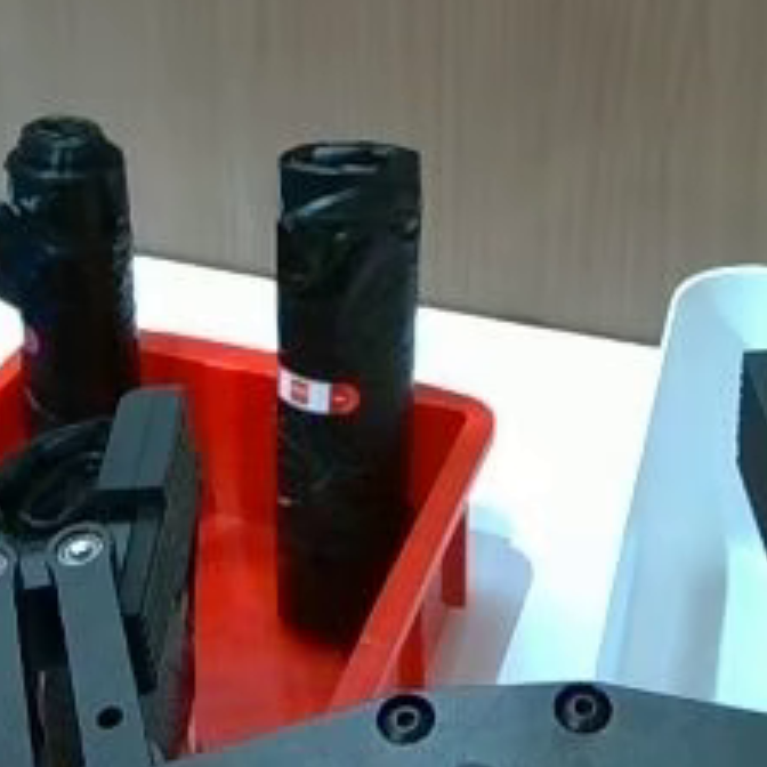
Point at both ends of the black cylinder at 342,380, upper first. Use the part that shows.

353,143 and 330,638

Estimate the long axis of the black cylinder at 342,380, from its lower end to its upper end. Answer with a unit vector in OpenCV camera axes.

(0.05, -0.89, -0.46)

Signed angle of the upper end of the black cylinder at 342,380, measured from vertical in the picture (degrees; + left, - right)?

-3

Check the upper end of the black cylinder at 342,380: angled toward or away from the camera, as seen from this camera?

Toward.

